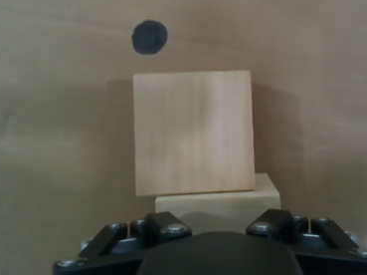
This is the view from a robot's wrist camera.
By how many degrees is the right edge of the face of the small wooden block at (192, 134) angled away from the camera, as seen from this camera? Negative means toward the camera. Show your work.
Normal (right, down, forward): x=-0.05, y=-0.03, z=-1.00
Result: -2
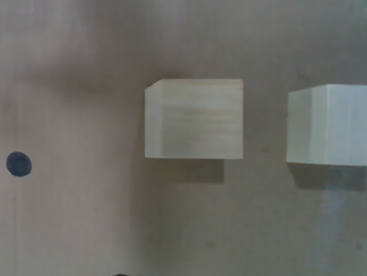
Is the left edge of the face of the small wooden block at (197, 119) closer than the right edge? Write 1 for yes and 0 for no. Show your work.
Normal (right, down, forward): x=0.27, y=0.00, z=-0.96
Result: 1
